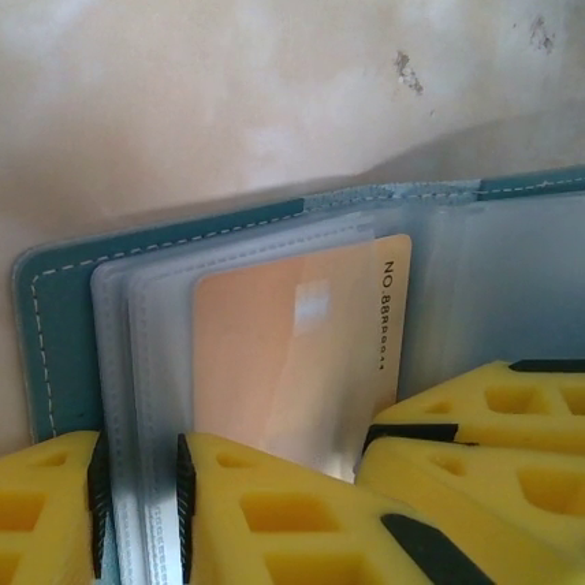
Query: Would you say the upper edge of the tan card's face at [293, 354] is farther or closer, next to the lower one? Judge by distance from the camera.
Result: closer
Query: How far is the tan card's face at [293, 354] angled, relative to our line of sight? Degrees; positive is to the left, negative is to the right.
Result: -45
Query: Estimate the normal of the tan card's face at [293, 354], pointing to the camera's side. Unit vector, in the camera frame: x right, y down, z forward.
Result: [0.67, 0.27, -0.69]
